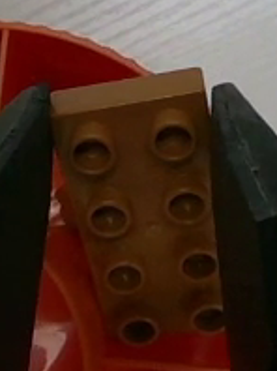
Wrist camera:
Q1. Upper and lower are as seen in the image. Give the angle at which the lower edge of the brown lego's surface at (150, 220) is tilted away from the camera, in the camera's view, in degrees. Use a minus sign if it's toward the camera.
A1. 41

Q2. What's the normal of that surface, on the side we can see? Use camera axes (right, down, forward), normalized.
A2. [-0.01, 0.62, -0.78]

